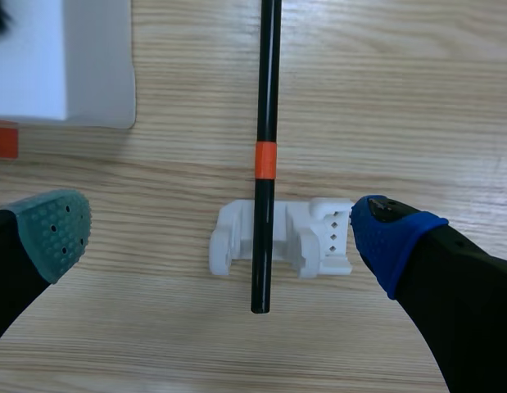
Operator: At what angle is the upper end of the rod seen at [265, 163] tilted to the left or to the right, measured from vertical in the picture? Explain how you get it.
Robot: Ends: upper [271, 0]; lower [260, 313]
Result: 2 deg right
